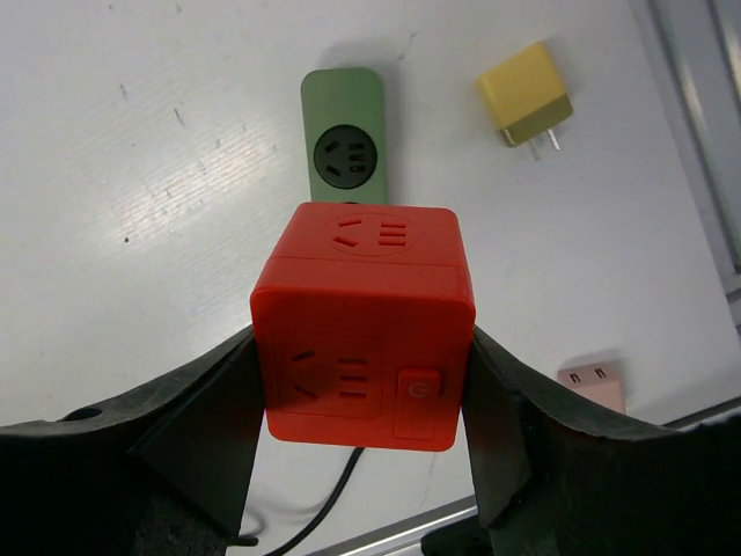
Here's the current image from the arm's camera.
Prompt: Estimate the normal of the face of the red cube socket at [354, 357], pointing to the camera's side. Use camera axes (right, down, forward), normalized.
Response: (-0.11, 0.41, -0.91)

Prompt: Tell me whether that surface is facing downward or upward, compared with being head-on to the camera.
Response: down

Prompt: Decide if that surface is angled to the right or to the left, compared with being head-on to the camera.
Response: left

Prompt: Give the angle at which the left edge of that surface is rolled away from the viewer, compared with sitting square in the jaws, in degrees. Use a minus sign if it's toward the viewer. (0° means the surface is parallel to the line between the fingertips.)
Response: 4

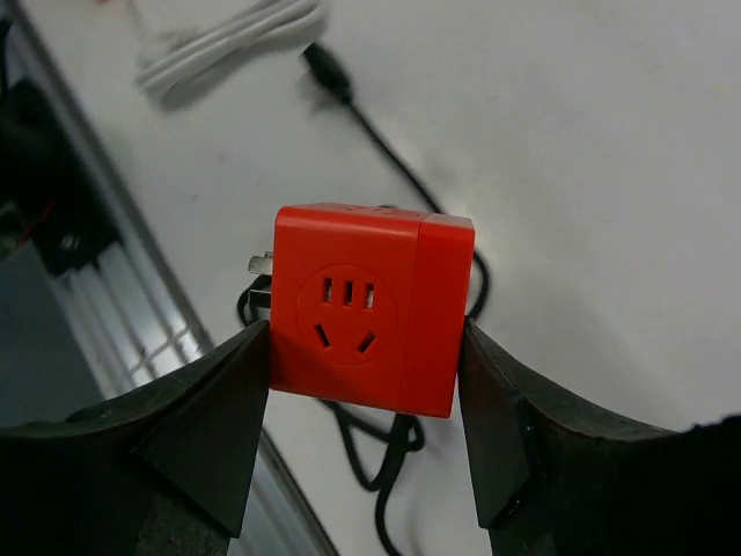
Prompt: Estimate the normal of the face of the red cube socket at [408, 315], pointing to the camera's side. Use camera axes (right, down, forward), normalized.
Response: (-0.18, 0.16, -0.97)

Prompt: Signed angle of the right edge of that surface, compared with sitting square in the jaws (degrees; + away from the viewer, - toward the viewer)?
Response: -8

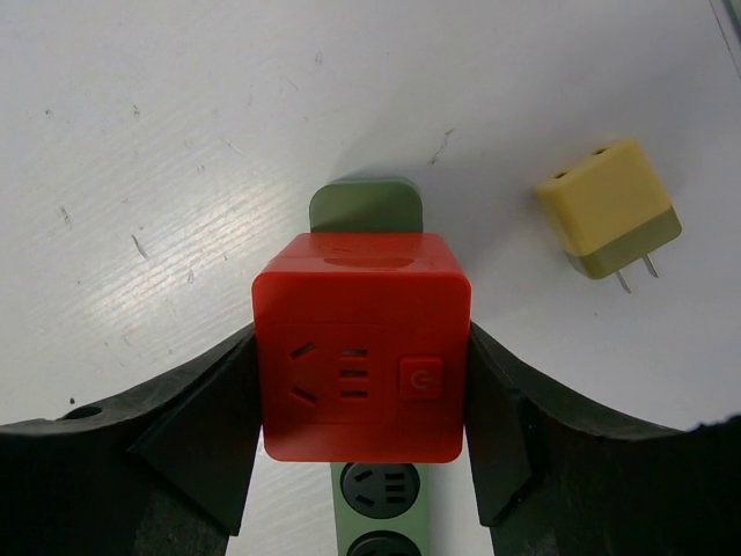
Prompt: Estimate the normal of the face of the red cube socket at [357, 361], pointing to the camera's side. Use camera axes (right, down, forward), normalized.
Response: (-0.04, 0.26, -0.97)

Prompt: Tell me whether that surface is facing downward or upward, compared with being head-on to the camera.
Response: down

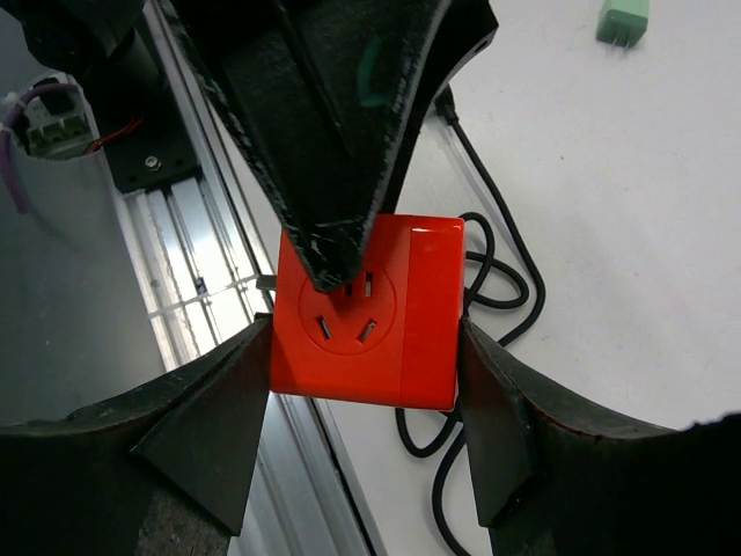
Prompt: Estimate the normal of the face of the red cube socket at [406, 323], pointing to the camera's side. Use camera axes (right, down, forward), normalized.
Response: (-0.13, -0.05, -0.99)

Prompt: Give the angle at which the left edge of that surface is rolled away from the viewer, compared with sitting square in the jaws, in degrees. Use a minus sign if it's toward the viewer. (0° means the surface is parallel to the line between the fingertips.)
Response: 5

